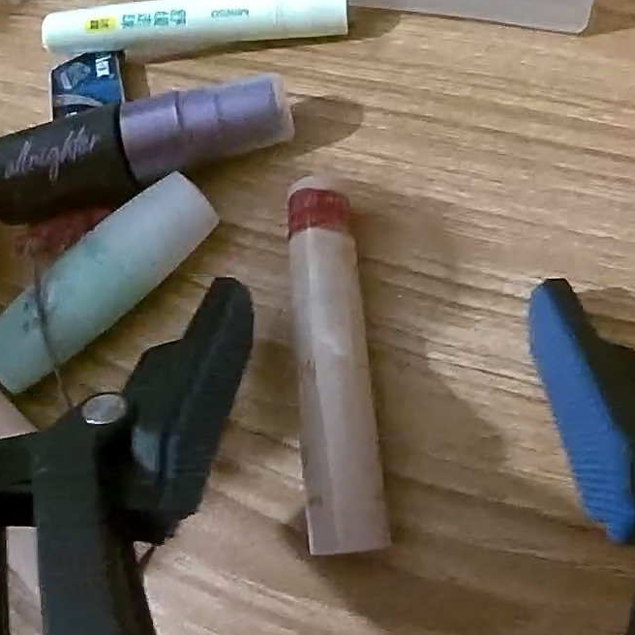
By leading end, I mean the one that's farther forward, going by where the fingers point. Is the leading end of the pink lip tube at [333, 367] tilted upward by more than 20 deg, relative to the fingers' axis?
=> yep
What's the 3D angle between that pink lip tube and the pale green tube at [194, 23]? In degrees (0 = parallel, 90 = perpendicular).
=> 86 deg
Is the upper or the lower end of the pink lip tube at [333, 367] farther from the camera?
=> the upper end
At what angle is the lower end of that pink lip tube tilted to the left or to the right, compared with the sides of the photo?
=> 5 deg to the right
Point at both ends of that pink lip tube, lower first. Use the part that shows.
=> [352, 554] and [318, 176]
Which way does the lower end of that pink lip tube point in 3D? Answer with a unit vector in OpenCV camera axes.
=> [0.06, 0.94, -0.32]
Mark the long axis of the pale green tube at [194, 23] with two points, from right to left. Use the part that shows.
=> [348, 11] and [41, 42]
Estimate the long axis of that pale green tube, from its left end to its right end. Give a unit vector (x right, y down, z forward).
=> [0.99, -0.04, -0.12]
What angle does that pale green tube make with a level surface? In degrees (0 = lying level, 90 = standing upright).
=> 5 deg
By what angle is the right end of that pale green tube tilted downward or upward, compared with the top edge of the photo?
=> 6 deg upward
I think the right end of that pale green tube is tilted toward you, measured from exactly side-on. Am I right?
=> yep
